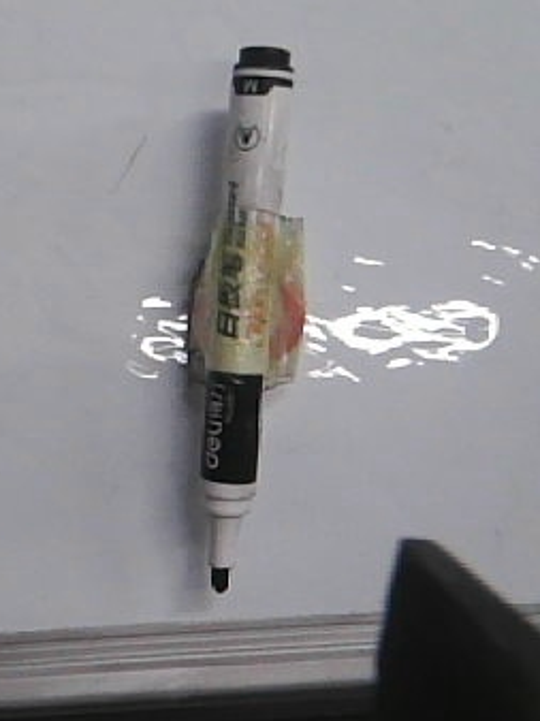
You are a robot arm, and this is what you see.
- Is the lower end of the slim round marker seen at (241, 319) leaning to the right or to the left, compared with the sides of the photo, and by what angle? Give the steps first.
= Ends: lower (220, 592); upper (263, 47)
Result: 5 deg to the left
